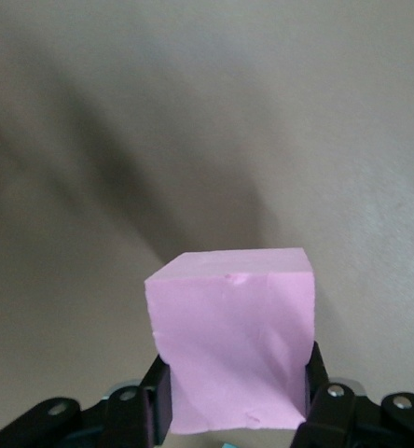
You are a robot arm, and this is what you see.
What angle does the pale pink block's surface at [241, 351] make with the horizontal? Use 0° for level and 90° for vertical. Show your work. Normal (right, down, forward): x=-0.14, y=0.18, z=-0.97
Up: x=-0.22, y=0.19, z=-0.96
Result: 5°
